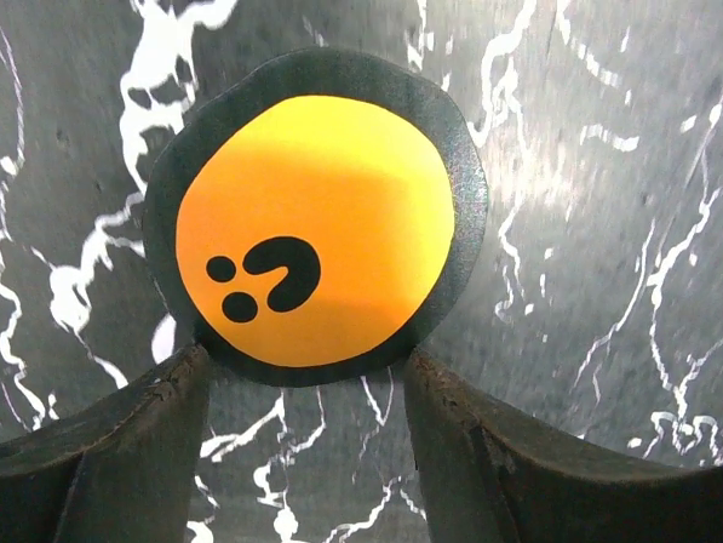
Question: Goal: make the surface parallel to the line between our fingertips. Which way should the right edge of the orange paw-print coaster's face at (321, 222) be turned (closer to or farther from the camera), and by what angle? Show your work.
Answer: Normal (right, down, forward): [0.05, 0.47, -0.88]
Line between the fingertips: [1.00, 0.00, 0.09]
Result: turn it 2° farther from the camera

